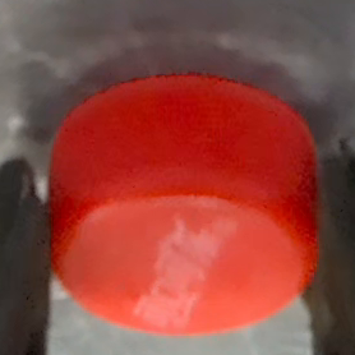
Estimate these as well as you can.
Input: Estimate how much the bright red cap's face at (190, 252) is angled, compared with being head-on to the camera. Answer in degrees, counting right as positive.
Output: 0
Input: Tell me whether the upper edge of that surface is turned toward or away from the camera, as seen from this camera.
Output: toward
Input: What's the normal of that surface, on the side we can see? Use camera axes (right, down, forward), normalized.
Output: (-0.01, 0.79, -0.61)
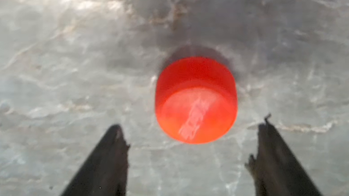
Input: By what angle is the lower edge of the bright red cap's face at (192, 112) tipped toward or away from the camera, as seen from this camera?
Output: away by 42°
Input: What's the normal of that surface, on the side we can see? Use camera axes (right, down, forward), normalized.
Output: (-0.04, 0.64, -0.77)
